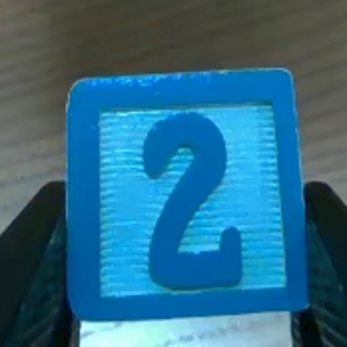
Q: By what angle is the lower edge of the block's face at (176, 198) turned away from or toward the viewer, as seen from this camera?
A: 4° away from the viewer
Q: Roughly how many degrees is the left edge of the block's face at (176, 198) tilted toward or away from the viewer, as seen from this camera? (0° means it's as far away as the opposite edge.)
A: 3° toward the viewer
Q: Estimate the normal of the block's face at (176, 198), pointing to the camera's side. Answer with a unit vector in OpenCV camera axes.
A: [0.04, 0.03, -1.00]
